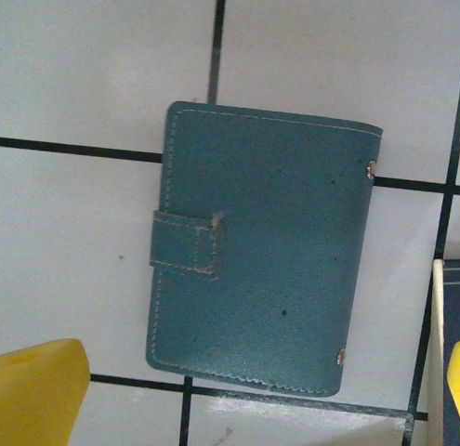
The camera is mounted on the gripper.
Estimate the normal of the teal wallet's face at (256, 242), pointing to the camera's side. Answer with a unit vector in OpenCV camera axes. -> [-0.13, 0.11, -0.99]
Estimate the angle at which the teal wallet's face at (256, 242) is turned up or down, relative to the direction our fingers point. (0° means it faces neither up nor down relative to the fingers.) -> up by 20°
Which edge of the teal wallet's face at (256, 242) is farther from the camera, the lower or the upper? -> lower
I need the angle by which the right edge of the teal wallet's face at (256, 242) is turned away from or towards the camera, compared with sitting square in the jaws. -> towards by 2°
